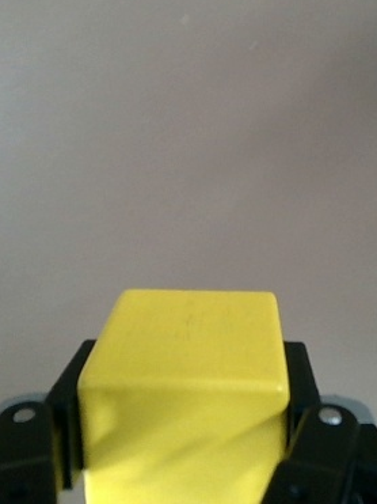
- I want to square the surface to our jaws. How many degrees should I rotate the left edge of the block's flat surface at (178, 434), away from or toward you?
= Turn it 1° toward me.
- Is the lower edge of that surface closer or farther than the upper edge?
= Farther.
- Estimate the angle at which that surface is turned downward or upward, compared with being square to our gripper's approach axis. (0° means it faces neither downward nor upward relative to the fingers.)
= 7° down.
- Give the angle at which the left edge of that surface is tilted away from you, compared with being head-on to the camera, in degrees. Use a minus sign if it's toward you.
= 7
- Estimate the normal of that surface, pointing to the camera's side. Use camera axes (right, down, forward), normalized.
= [-0.09, 0.36, -0.93]
